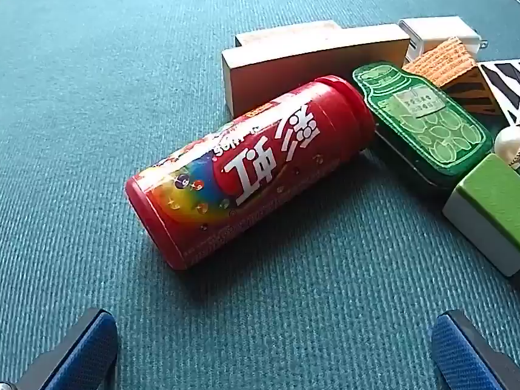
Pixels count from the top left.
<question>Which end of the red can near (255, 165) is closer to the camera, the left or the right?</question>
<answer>Left</answer>
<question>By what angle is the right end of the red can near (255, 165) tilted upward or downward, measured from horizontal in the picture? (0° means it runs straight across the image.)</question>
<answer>33° up</answer>
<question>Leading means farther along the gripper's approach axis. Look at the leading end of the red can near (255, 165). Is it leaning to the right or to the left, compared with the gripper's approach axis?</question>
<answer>Right</answer>
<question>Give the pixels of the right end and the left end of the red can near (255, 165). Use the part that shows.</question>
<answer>(362, 98) and (149, 234)</answer>
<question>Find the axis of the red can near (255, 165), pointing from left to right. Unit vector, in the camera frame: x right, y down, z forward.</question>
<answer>(0.78, -0.53, 0.34)</answer>
